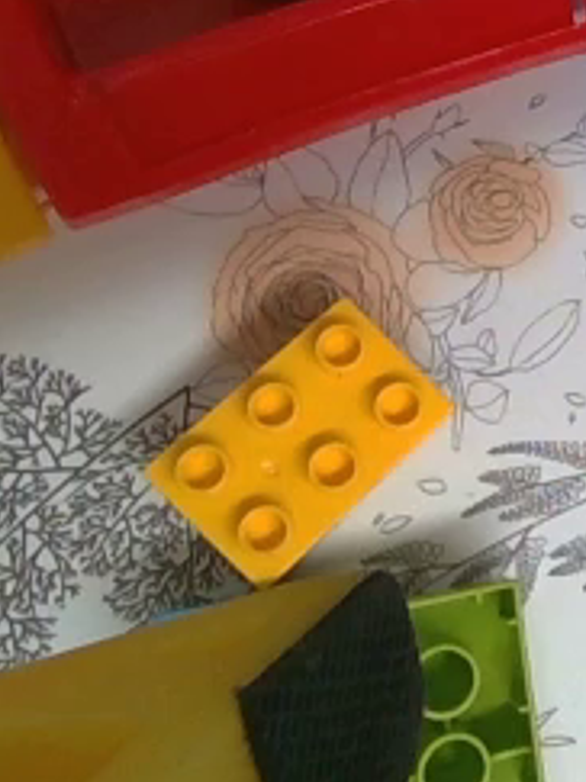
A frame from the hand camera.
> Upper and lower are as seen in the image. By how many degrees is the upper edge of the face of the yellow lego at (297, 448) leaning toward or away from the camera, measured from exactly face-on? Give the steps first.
Normal (right, down, forward): (-0.06, -0.12, -0.99)
Result: 4° away from the camera
